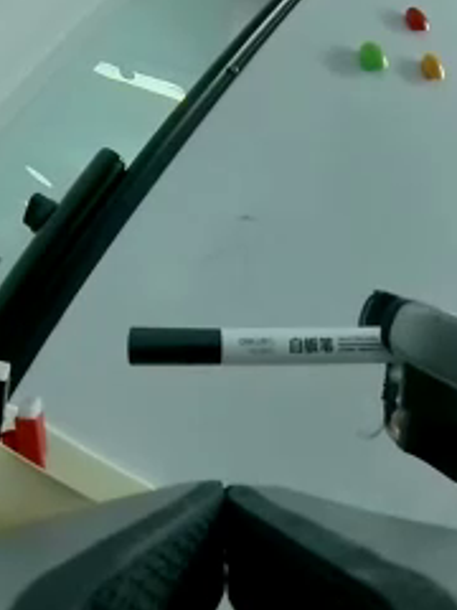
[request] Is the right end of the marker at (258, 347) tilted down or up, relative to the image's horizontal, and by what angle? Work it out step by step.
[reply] Ends: right (391, 346); left (128, 346)
Result: 0 deg
